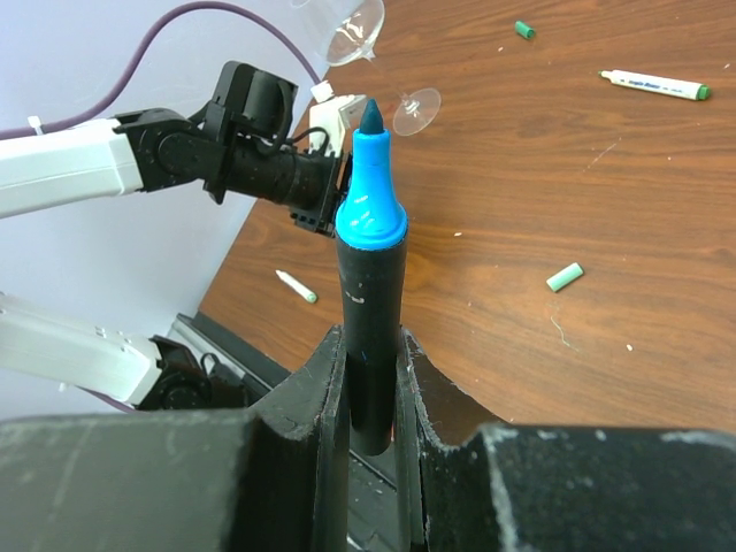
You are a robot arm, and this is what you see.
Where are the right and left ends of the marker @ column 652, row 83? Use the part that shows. column 709, row 94 and column 599, row 73
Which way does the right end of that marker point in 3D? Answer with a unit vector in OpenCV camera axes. [0.47, 0.48, -0.74]
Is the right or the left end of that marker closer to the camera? Right
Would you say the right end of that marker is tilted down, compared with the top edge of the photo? Yes
